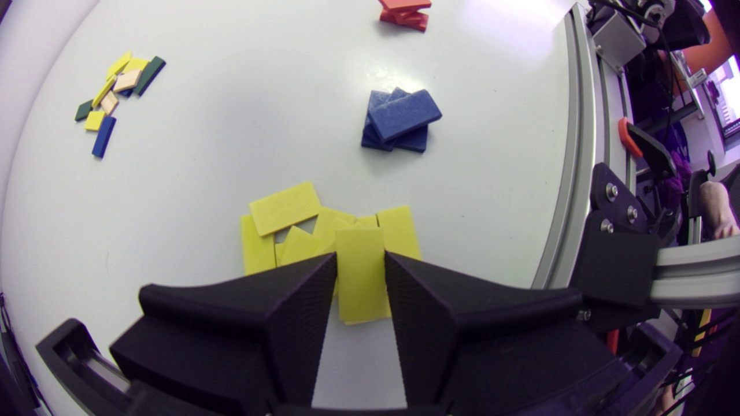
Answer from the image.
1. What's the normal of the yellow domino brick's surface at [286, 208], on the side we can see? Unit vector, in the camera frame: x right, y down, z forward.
(0.13, -0.14, -0.98)
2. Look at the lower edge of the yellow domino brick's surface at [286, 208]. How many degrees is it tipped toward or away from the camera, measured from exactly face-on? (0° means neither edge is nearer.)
8 deg toward the camera
